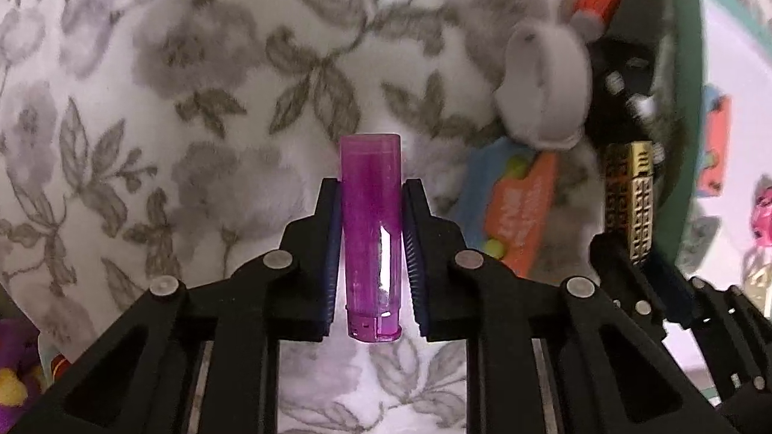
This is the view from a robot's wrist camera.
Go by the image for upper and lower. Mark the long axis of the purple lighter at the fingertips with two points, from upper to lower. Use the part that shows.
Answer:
(369, 134) and (372, 342)
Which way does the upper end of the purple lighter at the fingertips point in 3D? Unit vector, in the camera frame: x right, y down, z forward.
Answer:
(0.00, -0.93, -0.37)
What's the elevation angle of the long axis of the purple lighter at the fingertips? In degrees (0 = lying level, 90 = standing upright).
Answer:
15 deg
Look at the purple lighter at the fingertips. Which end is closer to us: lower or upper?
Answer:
the upper end
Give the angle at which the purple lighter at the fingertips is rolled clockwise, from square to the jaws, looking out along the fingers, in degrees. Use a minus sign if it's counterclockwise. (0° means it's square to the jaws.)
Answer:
-1
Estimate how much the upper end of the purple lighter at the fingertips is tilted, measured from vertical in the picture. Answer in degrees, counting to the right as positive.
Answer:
-1
